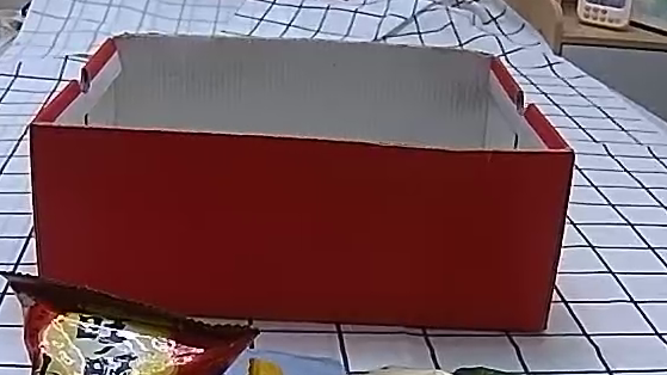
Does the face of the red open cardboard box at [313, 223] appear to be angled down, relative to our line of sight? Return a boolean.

true

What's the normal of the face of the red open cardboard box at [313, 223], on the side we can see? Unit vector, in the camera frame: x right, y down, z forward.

(0.01, 0.44, -0.90)

